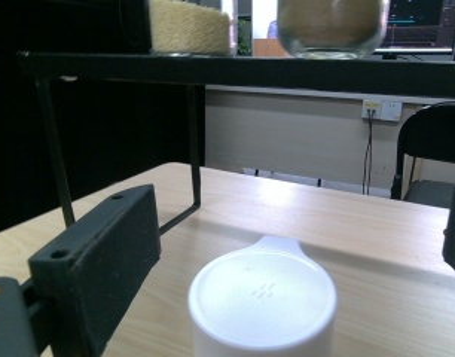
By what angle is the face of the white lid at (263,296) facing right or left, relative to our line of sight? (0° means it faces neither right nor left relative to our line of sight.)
0°
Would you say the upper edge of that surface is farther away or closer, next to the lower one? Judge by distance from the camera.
Farther away
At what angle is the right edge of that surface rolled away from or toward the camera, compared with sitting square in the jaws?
0°
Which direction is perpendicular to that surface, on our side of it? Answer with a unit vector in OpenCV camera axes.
[-0.04, -0.93, -0.36]
